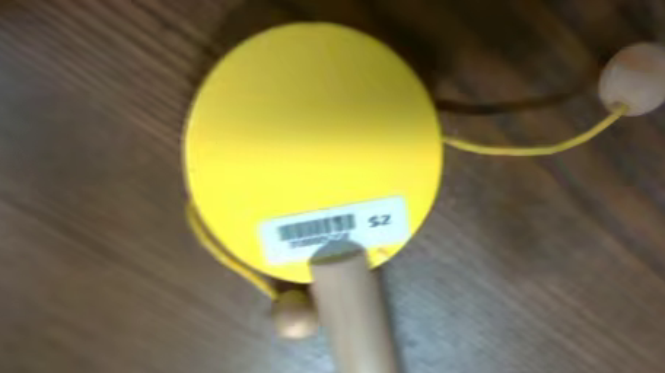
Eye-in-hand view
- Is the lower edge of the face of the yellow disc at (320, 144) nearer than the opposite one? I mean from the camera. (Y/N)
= N
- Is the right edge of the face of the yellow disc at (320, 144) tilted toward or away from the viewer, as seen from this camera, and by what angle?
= 0 degrees
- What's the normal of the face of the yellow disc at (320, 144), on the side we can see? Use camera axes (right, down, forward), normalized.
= (0.03, 0.25, -0.97)
